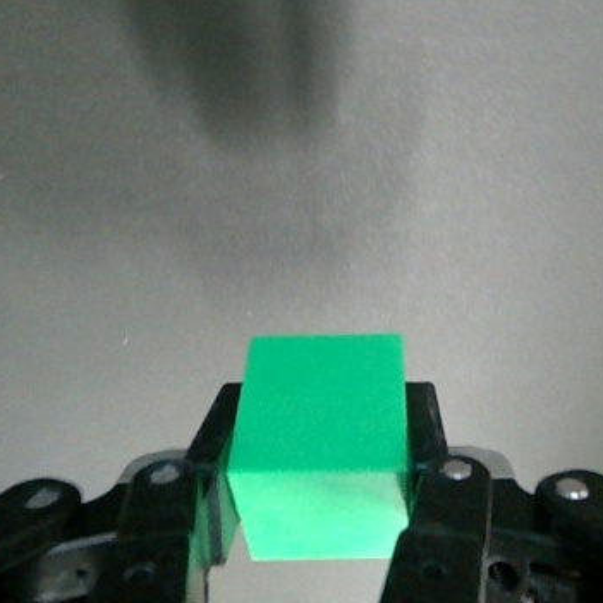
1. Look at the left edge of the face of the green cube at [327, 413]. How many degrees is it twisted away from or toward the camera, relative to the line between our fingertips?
0°.
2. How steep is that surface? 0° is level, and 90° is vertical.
83°.
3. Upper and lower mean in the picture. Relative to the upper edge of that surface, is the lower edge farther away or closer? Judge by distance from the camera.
Closer.
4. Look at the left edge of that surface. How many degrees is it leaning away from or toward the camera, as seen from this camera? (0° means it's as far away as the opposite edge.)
4° away from the camera.
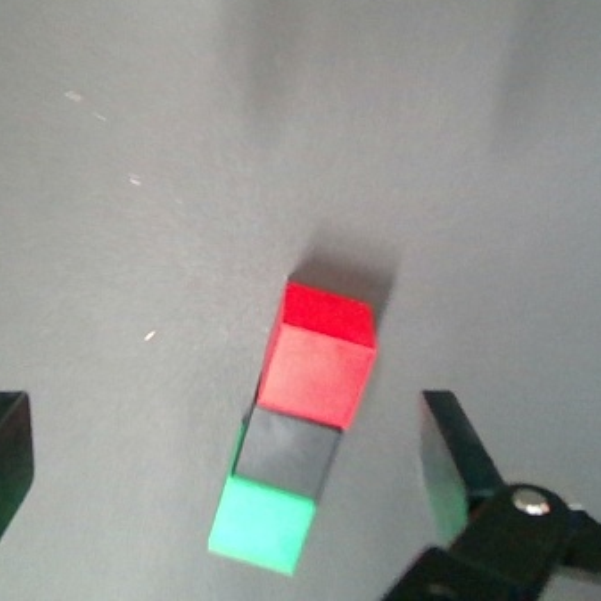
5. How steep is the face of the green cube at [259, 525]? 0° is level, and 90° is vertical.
7°.
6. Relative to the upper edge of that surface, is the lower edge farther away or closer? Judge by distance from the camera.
Farther away.
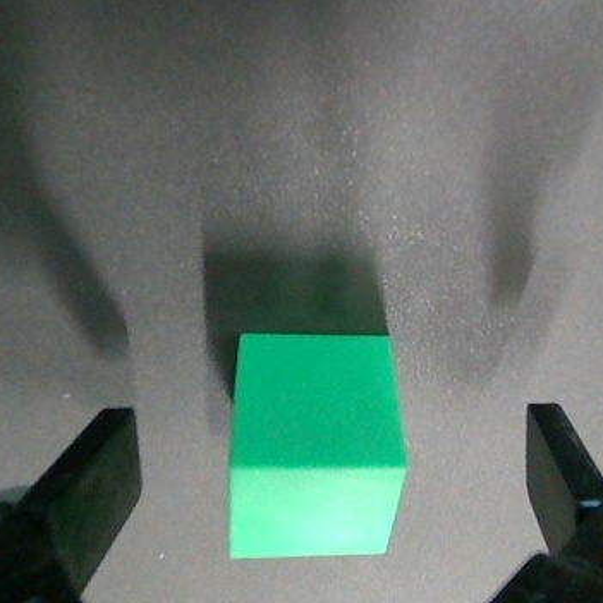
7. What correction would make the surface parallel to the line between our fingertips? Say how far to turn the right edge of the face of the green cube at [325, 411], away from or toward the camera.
Turn it 8° toward the camera.
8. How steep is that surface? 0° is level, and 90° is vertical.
86°.
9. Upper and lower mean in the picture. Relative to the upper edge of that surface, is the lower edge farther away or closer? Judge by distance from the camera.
Closer.
